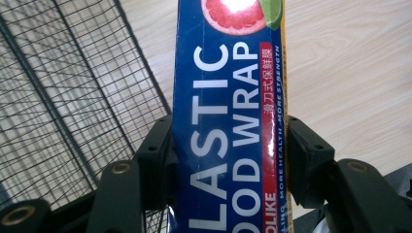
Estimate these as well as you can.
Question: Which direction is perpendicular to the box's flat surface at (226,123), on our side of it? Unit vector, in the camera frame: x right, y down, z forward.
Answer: (-0.14, -0.13, -0.98)

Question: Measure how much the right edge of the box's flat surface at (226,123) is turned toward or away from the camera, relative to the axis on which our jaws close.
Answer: toward the camera by 8 degrees

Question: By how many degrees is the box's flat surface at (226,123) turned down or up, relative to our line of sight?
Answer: up by 6 degrees

